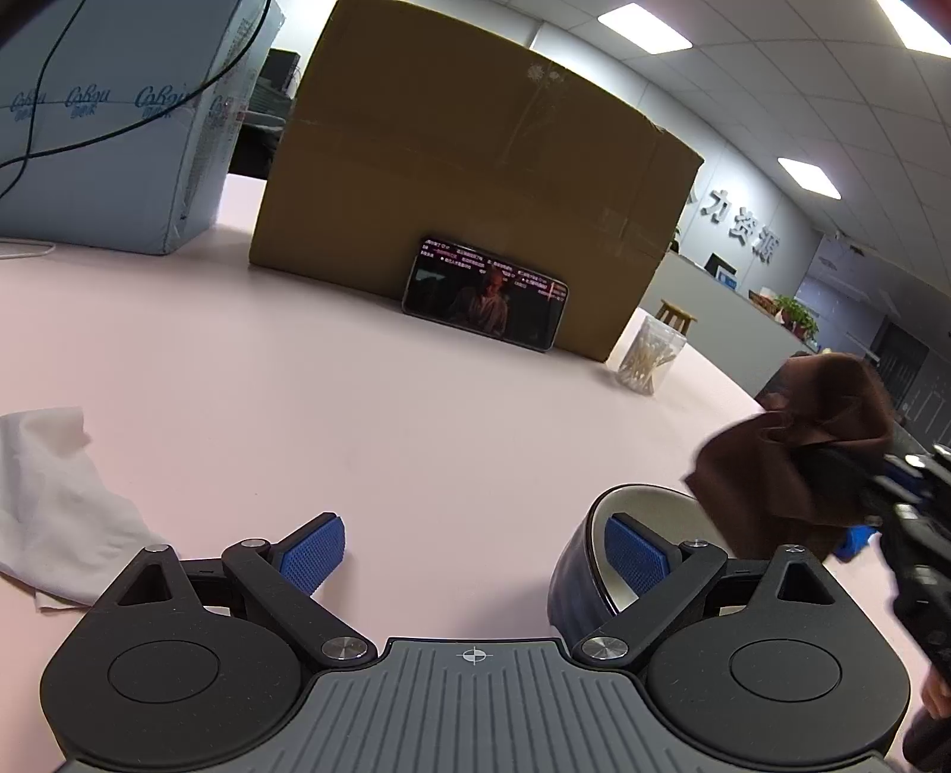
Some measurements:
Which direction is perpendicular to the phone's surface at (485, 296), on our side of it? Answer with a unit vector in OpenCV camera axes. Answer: (0.30, 0.22, -0.93)
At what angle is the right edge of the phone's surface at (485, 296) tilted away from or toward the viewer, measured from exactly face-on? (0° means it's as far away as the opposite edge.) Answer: Away by 19 deg.
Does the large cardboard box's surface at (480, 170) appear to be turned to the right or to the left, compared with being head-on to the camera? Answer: Right.
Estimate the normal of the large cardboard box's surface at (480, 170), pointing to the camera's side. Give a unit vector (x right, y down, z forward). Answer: (0.20, 0.49, -0.85)
